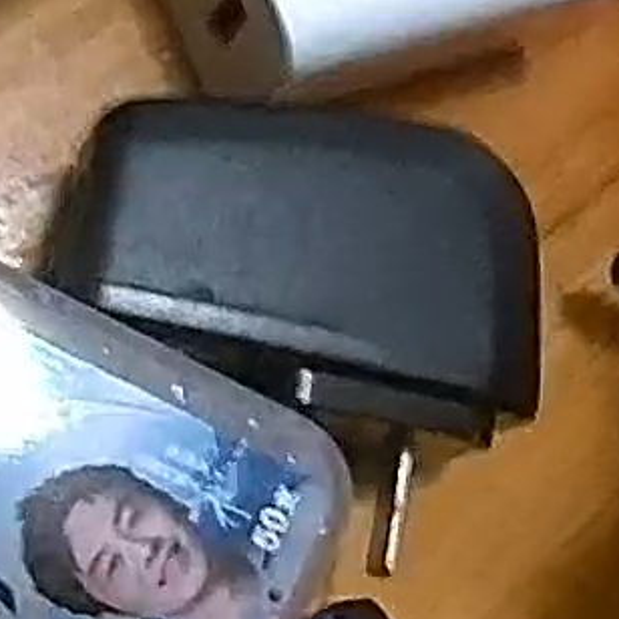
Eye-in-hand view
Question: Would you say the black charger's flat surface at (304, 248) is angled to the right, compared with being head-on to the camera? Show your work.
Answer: Normal (right, down, forward): [0.36, -0.14, -0.92]
Result: Yes.

